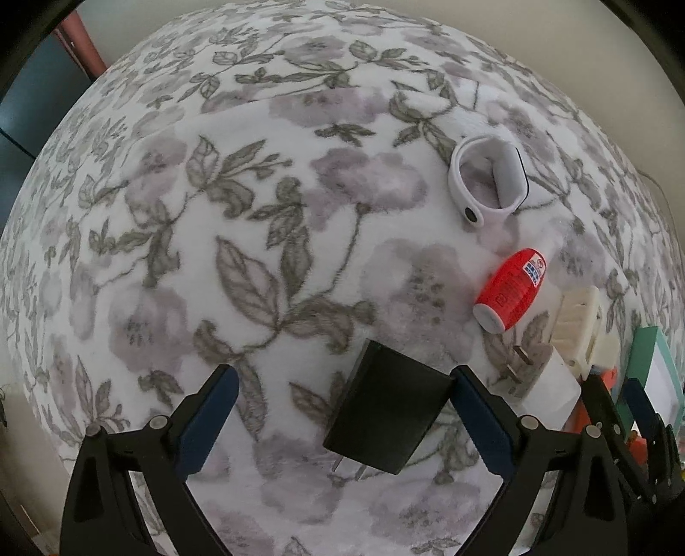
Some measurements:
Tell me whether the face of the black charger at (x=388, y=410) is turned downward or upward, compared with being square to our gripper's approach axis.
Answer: Up
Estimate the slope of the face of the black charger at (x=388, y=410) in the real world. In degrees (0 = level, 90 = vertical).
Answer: 10 degrees
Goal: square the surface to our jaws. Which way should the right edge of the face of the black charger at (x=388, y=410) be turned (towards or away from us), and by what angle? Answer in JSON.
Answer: {"turn": "away", "degrees": 5}
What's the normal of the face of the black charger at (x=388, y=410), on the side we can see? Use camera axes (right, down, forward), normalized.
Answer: x=-0.07, y=-0.07, z=-0.99
